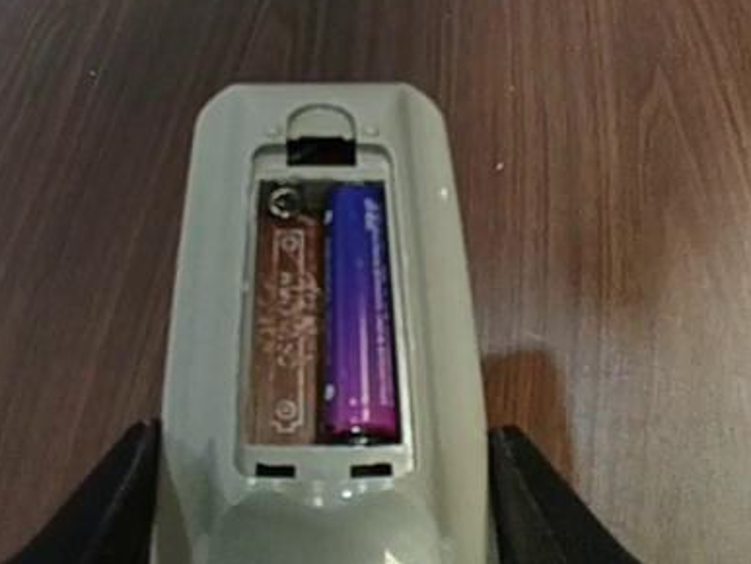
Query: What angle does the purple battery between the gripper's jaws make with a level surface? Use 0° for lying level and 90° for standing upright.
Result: 3 deg
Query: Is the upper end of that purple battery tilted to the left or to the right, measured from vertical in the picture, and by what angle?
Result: left by 2 deg
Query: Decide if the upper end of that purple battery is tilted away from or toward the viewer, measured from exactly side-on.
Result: away
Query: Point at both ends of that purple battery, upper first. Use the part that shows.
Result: <354, 184> and <361, 443>
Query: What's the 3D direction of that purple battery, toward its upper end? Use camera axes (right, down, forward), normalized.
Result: (-0.04, -0.89, 0.46)
